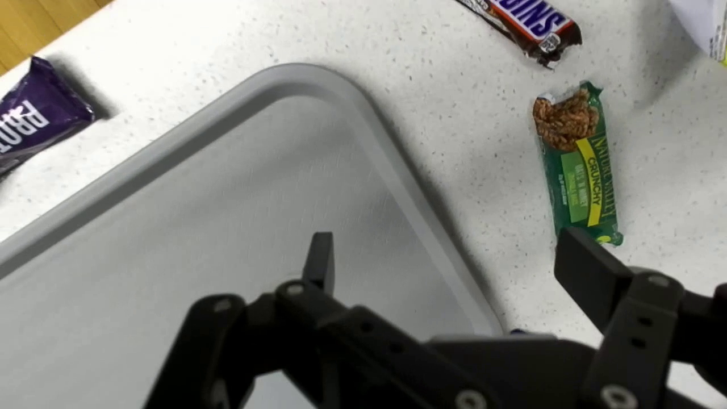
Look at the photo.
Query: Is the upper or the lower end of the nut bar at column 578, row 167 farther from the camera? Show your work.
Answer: Ends: upper column 565, row 87; lower column 591, row 247
Axis, lower to upper (right, down, forward): (-0.29, -0.92, -0.27)
Result: Lower.
